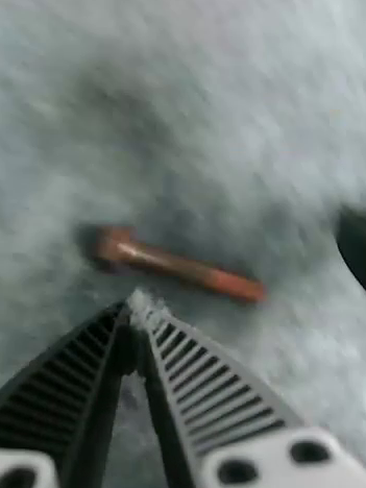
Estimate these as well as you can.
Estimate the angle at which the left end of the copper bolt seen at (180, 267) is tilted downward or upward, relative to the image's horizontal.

18° upward

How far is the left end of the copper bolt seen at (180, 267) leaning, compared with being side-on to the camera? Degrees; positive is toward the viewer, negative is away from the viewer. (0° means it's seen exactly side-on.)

16

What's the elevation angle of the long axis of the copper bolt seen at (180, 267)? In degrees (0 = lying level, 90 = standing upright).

1°

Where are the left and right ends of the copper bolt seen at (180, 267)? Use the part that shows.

(98, 240) and (264, 295)

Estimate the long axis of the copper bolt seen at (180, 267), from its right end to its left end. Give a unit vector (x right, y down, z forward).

[-0.91, -0.32, -0.26]

